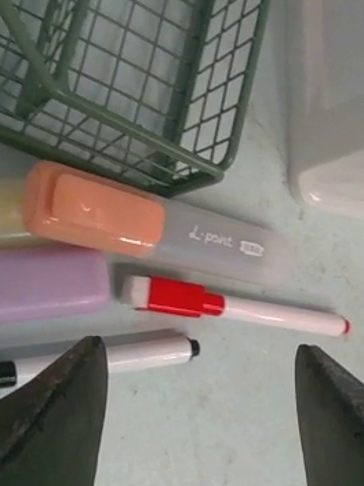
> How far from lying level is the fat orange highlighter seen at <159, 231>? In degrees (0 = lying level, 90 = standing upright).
13 degrees
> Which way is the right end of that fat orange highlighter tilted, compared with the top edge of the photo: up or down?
down
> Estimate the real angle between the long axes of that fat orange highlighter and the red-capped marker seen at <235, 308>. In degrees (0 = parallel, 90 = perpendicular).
10 degrees
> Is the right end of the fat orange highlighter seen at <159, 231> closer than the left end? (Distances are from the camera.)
nope
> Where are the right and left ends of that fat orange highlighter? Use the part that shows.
<290, 264> and <23, 196>
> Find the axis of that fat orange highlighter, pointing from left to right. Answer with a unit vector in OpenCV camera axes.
(0.74, 0.18, 0.65)
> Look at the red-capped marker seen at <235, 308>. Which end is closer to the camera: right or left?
left
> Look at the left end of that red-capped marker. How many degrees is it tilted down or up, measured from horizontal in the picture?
up by 10 degrees
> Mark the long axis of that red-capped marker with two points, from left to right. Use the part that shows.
<122, 289> and <349, 328>
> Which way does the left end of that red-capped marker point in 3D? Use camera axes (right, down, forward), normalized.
(-0.84, -0.19, -0.50)
